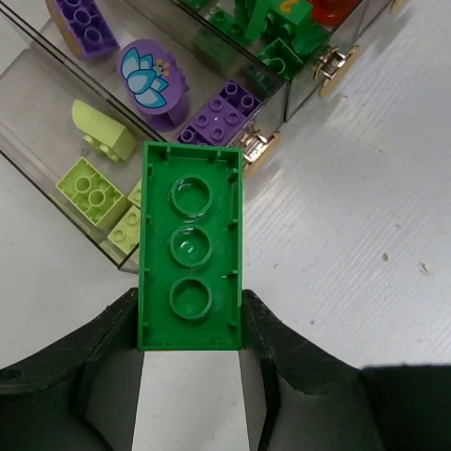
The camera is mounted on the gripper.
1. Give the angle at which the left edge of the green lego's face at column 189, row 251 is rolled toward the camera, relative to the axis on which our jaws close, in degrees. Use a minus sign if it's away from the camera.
11
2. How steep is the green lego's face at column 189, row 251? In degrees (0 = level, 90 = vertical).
19°
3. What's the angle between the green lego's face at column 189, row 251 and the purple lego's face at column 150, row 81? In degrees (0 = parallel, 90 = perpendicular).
18°
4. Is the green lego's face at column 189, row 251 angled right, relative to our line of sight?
yes
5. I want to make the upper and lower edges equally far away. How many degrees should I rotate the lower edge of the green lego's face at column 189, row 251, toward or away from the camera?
turn it away from the camera by 10°
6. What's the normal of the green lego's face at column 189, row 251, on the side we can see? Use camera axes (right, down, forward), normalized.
(0.23, -0.23, -0.95)
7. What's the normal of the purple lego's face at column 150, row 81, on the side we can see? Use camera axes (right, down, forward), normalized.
(-0.08, -0.16, -0.98)
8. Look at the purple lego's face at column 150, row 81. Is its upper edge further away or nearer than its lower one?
further away
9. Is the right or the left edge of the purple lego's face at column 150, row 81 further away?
left
